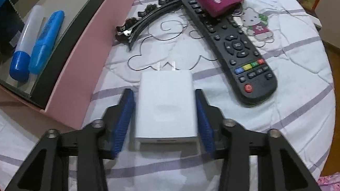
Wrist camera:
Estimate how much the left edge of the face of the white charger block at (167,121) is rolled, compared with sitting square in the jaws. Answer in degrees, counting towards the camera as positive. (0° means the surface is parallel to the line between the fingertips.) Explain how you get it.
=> Normal (right, down, forward): x=0.00, y=-0.43, z=-0.90
Line between the fingertips: x=1.00, y=0.00, z=0.05
Result: -3
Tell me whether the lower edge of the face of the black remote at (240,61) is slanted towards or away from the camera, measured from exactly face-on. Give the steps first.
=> Normal (right, down, forward): x=0.00, y=-0.36, z=-0.93
Result: towards
